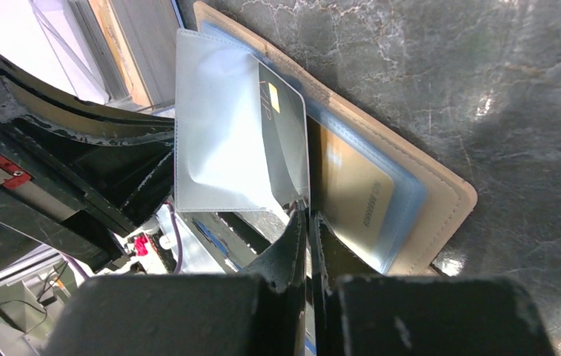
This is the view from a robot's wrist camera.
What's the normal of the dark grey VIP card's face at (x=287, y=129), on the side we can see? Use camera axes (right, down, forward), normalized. (-0.87, 0.30, -0.39)
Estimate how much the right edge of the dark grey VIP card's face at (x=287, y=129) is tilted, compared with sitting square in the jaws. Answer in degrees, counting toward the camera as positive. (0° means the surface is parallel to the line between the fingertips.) 55
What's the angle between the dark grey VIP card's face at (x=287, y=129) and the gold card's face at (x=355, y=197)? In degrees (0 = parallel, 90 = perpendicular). 8°.
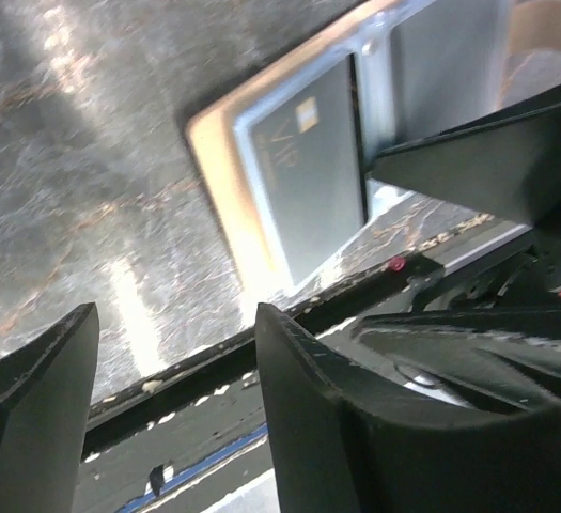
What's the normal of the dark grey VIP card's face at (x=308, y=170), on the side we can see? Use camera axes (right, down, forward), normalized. (0.62, 0.51, -0.60)
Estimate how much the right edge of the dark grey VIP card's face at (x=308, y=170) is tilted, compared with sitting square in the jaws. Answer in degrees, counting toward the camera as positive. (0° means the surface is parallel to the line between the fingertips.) -28
